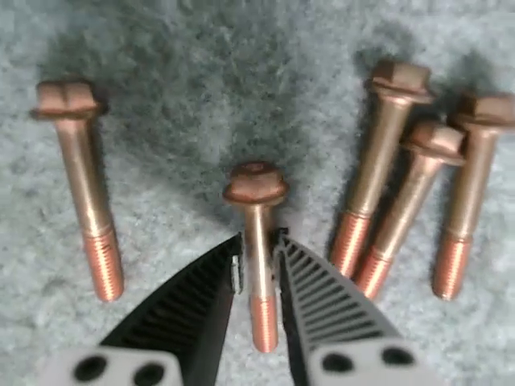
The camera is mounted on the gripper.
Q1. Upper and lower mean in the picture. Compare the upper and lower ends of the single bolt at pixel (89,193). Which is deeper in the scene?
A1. Lower

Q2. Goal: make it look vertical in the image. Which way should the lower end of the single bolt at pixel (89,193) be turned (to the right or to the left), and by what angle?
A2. Turn it left by 13°

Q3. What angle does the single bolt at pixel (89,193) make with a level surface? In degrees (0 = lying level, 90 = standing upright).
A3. 3°

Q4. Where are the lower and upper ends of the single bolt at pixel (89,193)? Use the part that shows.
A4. (113,300) and (63,80)

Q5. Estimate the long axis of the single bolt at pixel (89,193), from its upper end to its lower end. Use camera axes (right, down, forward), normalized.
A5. x=0.02, y=0.92, z=0.40

